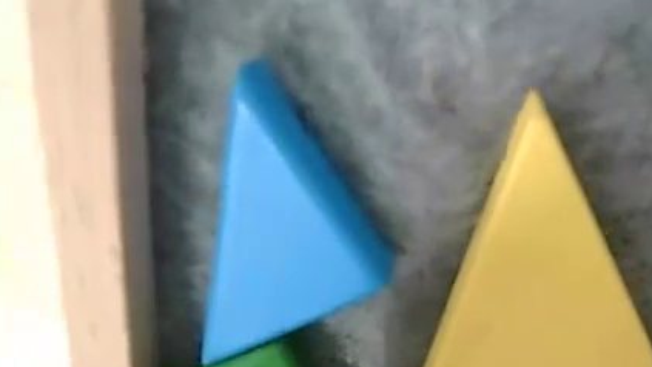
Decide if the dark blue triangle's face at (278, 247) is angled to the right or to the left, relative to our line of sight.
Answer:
to the left
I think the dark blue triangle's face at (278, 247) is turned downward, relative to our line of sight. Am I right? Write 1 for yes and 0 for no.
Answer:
1
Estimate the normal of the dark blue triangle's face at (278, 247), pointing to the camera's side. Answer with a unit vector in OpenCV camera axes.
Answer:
(-0.26, 0.43, -0.87)
